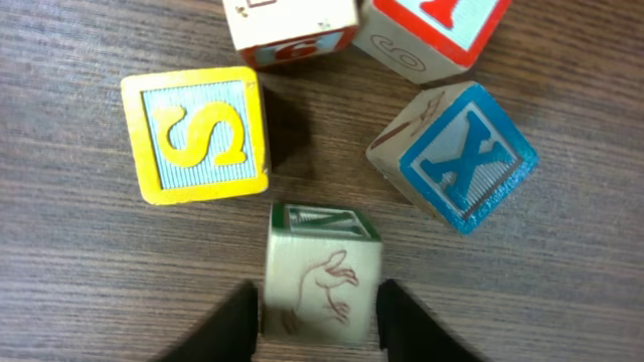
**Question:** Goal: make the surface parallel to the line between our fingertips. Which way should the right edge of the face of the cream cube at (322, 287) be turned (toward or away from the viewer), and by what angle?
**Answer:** turn it toward the viewer by 5 degrees

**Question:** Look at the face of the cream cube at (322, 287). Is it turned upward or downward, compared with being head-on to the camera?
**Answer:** downward

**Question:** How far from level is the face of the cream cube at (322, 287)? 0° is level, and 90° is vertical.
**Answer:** 3 degrees

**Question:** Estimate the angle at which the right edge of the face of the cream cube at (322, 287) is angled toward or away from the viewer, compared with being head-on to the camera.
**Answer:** away from the viewer by 6 degrees

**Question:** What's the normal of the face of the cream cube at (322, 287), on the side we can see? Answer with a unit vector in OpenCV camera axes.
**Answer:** x=0.09, y=0.12, z=-0.99

